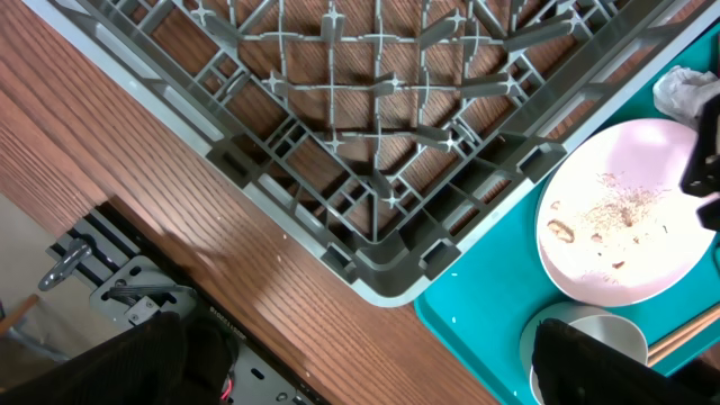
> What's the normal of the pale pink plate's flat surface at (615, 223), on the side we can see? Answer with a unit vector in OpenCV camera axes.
x=0.04, y=0.27, z=-0.96
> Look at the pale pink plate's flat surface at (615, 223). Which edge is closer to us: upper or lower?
Upper.
